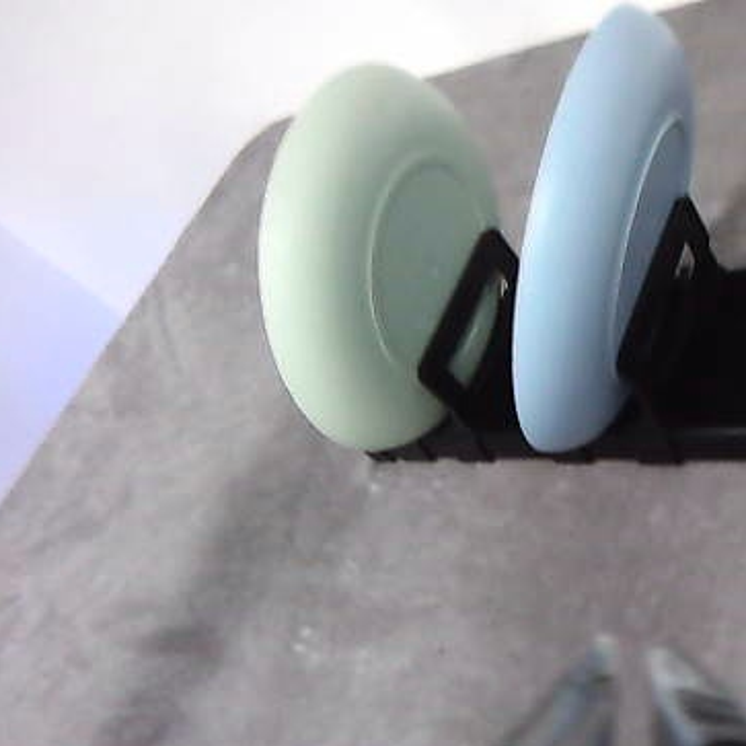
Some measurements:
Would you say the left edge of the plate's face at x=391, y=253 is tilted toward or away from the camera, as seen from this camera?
toward
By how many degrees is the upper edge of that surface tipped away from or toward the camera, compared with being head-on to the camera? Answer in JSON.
{"direction": "toward", "degrees": 2}
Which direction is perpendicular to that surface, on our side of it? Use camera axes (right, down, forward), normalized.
x=0.80, y=0.07, z=-0.60
